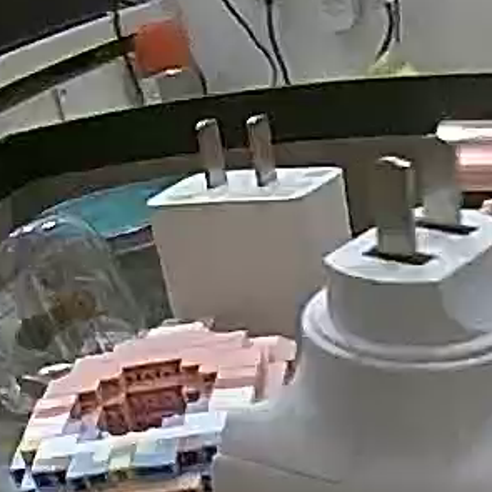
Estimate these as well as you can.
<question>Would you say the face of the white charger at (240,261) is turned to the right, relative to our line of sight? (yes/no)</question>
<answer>No</answer>
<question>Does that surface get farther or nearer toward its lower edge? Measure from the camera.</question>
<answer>Farther</answer>
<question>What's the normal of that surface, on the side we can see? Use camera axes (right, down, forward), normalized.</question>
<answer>x=-0.43, y=0.13, z=-0.89</answer>
